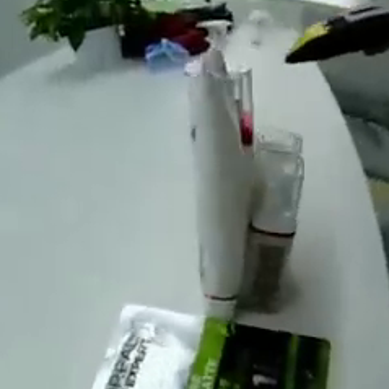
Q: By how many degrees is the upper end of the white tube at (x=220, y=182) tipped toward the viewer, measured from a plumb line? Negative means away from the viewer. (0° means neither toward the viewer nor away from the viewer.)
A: 4
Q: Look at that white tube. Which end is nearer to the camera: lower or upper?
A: The upper end.
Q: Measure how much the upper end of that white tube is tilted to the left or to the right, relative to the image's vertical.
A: To the left by 2 degrees.
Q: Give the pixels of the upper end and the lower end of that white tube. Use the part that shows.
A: (x=209, y=49) and (x=221, y=317)
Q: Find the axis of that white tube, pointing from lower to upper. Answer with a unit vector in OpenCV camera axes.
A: x=-0.07, y=-0.78, z=-0.62
